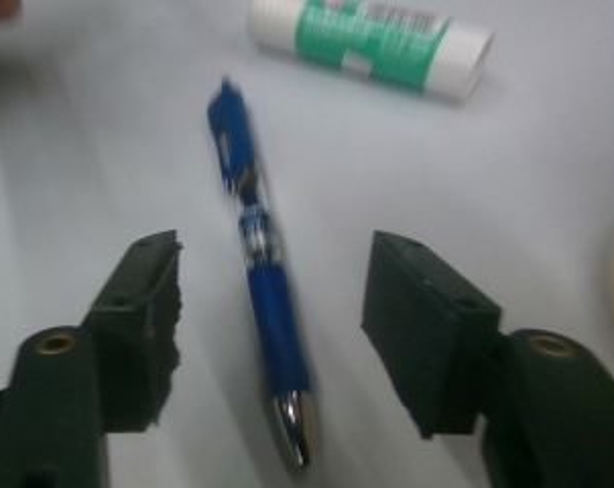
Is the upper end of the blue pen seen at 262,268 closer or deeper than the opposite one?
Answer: deeper
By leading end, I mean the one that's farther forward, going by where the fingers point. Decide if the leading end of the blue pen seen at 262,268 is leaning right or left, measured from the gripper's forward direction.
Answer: left
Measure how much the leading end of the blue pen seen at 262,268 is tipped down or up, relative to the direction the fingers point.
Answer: 37 degrees up
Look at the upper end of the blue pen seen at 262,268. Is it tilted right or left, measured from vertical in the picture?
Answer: left
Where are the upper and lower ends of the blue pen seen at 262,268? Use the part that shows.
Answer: 220,81 and 307,466
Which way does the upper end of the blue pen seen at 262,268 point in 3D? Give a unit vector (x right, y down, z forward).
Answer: (-0.24, -0.81, 0.53)
